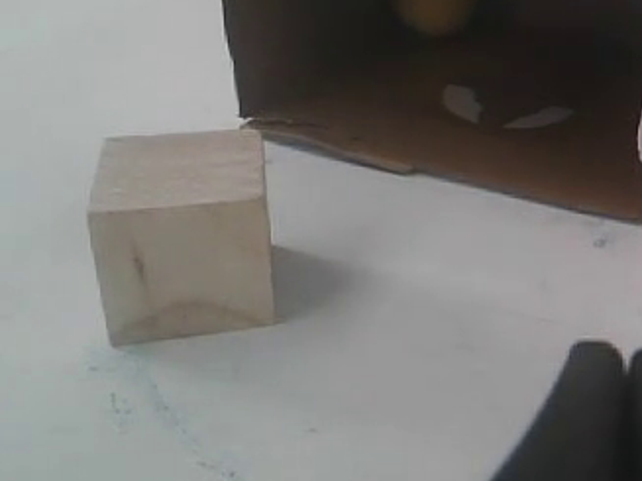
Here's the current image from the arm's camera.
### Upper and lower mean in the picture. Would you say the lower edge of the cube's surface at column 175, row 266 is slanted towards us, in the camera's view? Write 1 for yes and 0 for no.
0

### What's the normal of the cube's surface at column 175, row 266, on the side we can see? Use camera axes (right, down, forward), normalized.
x=0.07, y=0.55, z=-0.83

